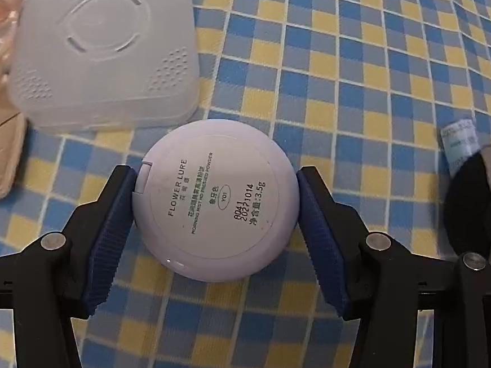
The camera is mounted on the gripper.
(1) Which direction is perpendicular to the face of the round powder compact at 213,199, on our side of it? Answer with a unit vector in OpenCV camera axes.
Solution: x=0.10, y=-0.18, z=-0.98
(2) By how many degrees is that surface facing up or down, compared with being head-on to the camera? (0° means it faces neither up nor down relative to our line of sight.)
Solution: up by 8 degrees
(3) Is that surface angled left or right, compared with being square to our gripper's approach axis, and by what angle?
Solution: 0 degrees
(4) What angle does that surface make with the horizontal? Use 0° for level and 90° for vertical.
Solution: 2 degrees
